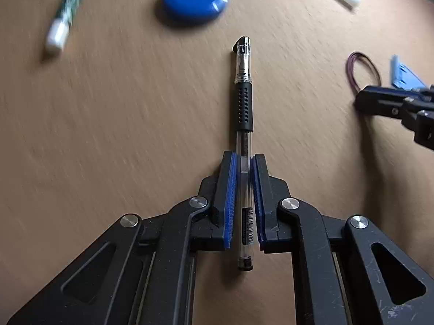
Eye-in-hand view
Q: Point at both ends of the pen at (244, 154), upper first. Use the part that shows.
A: (242, 36) and (246, 270)
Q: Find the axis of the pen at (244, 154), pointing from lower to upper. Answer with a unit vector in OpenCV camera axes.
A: [0.00, -1.00, 0.05]
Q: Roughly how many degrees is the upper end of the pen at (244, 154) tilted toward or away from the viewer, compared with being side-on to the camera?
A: Away from the viewer by 7°
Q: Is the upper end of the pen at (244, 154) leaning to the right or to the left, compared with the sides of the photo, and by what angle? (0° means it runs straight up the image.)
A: To the left by 1°
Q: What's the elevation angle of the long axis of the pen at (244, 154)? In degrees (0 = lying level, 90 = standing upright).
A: 2°
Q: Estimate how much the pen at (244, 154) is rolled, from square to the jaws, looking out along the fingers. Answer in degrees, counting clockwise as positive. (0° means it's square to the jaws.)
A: -1
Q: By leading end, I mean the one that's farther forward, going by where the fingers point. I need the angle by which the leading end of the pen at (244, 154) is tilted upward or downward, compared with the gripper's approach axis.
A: Upward by 56°
